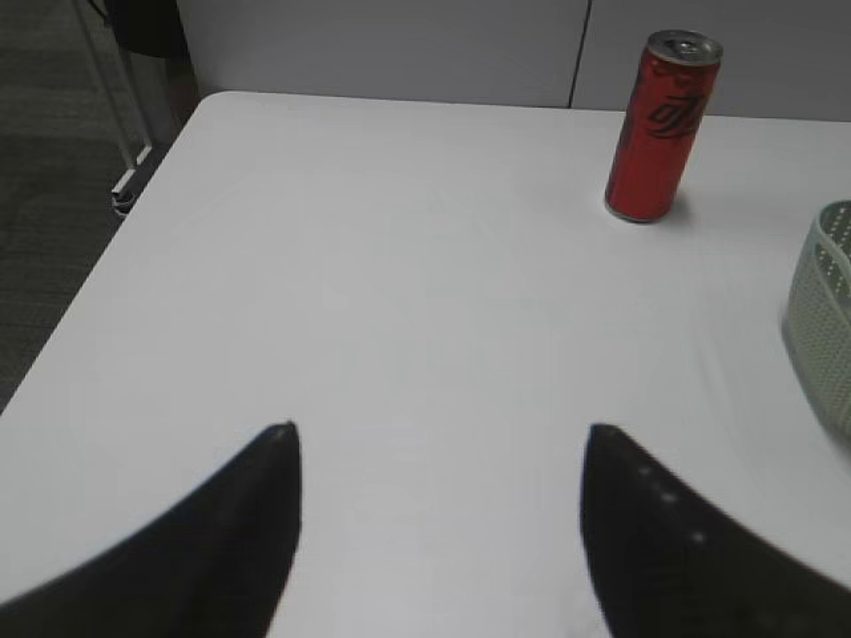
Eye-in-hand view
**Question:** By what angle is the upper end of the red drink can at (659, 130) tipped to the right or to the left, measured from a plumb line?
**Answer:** 0°.

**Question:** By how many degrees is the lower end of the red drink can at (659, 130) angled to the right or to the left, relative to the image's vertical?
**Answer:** Left by 18°.

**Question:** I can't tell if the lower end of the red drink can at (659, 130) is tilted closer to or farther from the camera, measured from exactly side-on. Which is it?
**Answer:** Farther.

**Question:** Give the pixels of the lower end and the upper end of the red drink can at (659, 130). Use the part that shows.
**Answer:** (630, 220) and (690, 31)

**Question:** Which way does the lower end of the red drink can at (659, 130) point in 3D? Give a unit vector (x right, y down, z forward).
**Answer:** x=-0.03, y=0.69, z=0.72

